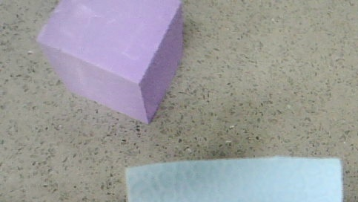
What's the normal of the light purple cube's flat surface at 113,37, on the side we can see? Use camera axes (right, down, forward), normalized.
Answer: (0.01, -0.41, -0.91)
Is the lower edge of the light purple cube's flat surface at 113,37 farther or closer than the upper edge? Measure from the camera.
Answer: closer
